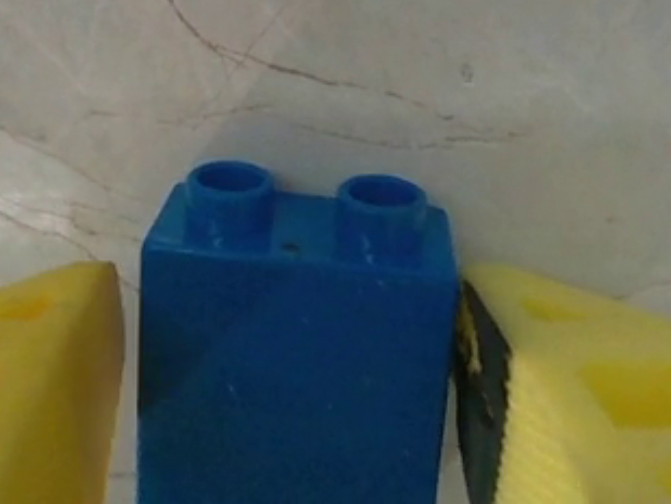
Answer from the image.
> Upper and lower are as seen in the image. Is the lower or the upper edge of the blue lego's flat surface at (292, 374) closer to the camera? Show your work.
Normal (right, down, forward): [0.00, 0.46, -0.89]
Result: The upper edge.
